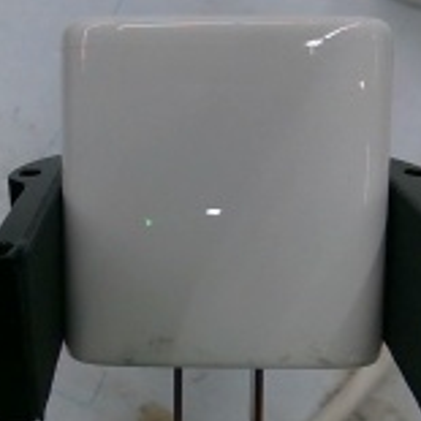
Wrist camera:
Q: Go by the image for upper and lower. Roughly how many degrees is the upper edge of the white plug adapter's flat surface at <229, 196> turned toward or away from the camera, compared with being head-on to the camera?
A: Toward by 5 degrees
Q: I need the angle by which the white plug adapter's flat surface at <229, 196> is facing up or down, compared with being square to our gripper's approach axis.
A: Up by 13 degrees
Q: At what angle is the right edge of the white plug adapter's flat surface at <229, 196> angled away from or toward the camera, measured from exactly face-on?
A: Away by 4 degrees
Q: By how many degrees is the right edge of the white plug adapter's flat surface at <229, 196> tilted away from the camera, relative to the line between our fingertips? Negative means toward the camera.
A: -2
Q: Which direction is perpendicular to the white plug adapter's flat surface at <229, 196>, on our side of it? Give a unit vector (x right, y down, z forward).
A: [0.04, 0.11, -0.99]
